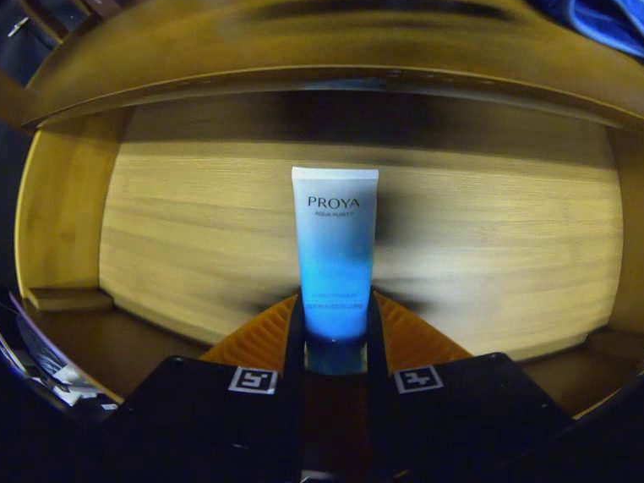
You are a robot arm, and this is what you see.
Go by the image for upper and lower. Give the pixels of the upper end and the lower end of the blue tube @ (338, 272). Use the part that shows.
(341, 167) and (334, 376)

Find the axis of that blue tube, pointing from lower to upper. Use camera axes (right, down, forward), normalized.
x=0.01, y=-0.94, z=-0.35

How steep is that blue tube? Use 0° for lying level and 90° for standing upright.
18°

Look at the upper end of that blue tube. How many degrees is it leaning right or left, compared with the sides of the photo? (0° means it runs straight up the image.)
right by 2°

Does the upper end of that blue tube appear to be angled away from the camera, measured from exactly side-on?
nope

